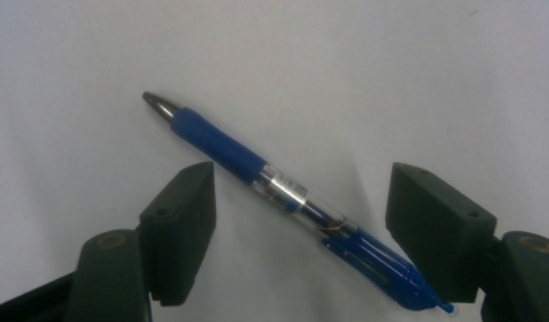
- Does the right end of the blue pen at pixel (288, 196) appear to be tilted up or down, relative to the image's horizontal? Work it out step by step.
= Ends: right (451, 315); left (145, 91)
Result: down
